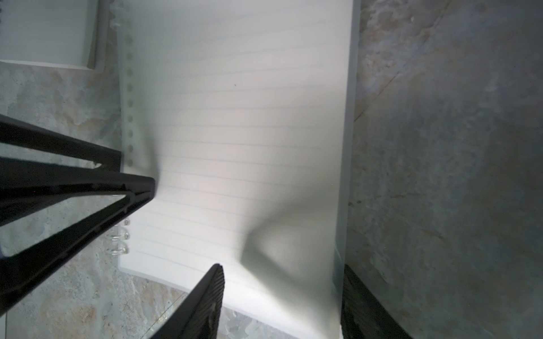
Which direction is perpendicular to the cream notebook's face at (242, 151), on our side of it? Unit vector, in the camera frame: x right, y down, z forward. x=-0.31, y=0.09, z=-0.95
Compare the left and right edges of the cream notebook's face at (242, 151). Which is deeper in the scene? the left edge
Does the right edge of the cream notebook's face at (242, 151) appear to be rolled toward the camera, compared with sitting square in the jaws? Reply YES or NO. YES
